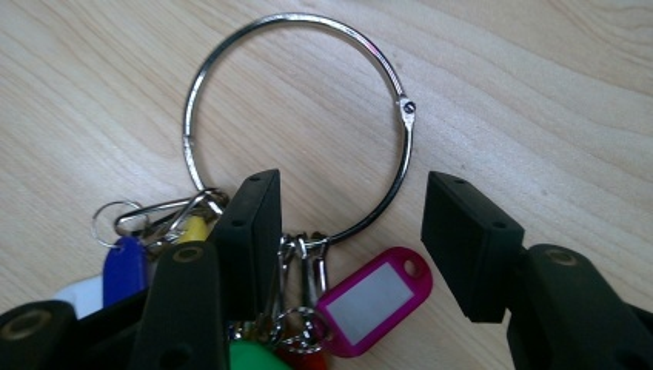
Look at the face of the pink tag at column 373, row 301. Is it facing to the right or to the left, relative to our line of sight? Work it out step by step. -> Normal (right, down, forward): x=0.20, y=-0.48, z=-0.86
Result: right
